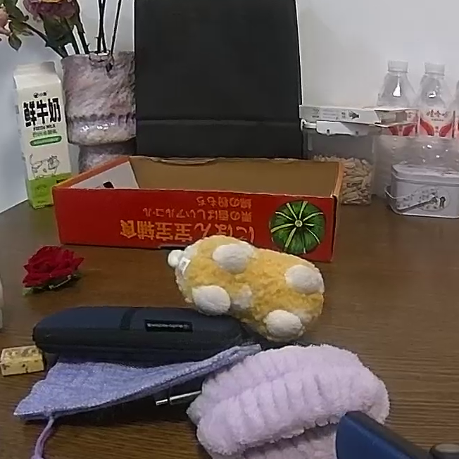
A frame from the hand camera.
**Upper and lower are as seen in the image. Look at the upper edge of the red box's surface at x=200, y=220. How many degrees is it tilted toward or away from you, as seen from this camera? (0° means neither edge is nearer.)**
19 degrees toward

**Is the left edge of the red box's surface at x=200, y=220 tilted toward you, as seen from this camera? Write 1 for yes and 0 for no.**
0

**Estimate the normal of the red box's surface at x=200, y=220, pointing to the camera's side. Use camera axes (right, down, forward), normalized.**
x=-0.22, y=0.32, z=-0.92

